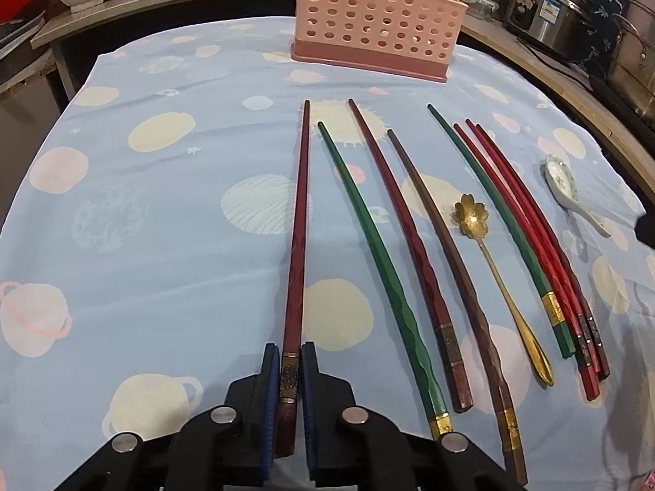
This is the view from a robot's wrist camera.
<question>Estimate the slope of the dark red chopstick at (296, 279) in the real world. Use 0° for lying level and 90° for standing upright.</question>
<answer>1 degree</answer>
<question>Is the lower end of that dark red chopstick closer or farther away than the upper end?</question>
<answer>closer</answer>
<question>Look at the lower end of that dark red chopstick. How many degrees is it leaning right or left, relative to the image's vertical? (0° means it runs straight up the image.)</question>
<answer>4 degrees left</answer>
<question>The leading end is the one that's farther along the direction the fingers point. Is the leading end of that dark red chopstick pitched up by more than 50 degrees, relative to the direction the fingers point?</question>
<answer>no</answer>
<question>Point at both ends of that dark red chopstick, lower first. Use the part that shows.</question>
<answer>(284, 457) and (307, 100)</answer>
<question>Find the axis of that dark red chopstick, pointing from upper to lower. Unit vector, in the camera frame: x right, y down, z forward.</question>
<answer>x=0.00, y=0.79, z=-0.61</answer>
